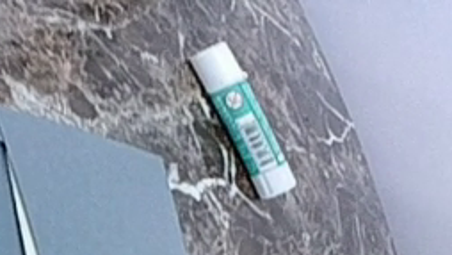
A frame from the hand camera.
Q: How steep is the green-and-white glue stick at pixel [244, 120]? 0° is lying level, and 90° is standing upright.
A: 1°
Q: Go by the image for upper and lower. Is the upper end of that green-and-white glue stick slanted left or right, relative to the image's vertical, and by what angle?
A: left by 26°
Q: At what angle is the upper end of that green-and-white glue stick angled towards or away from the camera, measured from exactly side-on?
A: towards the camera by 1°
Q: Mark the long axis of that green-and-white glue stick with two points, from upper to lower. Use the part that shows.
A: [206, 48] and [278, 193]
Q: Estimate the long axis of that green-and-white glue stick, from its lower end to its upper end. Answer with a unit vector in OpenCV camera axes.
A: (-0.43, -0.90, -0.02)
